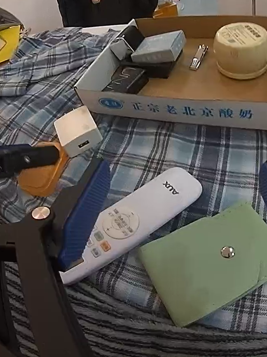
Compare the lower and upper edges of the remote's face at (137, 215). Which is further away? the upper edge
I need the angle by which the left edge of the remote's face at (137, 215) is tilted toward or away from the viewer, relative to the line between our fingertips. away from the viewer by 4°
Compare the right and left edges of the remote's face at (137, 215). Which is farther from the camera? the left edge
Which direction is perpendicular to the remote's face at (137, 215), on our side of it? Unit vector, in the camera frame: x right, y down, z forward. x=-0.20, y=-0.59, z=-0.79
